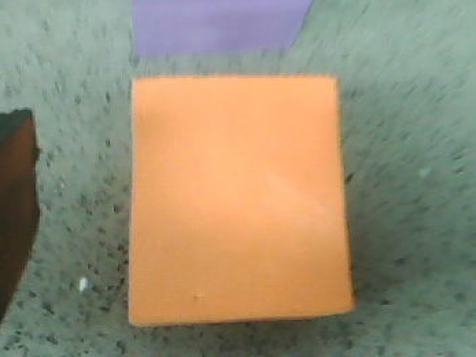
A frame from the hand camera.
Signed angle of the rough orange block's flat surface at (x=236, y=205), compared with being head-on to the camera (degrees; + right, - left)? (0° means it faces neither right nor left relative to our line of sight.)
6
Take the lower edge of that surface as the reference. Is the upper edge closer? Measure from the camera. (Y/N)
N
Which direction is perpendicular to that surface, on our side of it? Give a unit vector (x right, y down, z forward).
x=0.10, y=-0.20, z=-0.98
